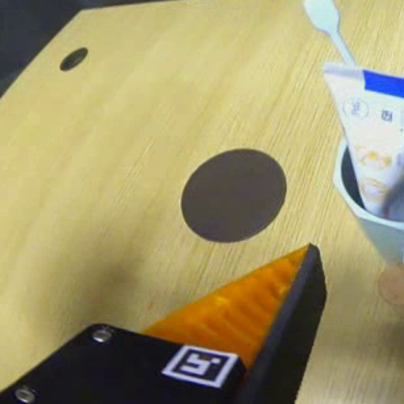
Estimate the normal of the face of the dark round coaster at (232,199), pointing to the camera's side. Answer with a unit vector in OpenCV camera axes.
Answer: [-0.48, -0.44, -0.76]
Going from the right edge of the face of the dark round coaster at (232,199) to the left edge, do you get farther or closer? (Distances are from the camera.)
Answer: farther
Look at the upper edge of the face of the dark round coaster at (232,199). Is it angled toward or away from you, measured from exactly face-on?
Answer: away
